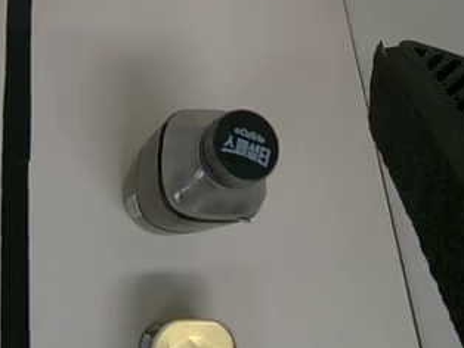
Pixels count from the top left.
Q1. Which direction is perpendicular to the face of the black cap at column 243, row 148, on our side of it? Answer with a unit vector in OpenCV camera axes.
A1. (0.36, -0.16, -0.92)

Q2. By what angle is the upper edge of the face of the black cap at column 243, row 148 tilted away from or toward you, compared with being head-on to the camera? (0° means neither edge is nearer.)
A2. 12 degrees away

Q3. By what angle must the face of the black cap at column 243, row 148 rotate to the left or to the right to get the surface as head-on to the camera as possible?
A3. turn it 22 degrees left

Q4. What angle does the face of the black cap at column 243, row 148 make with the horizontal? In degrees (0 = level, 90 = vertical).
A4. 2 degrees

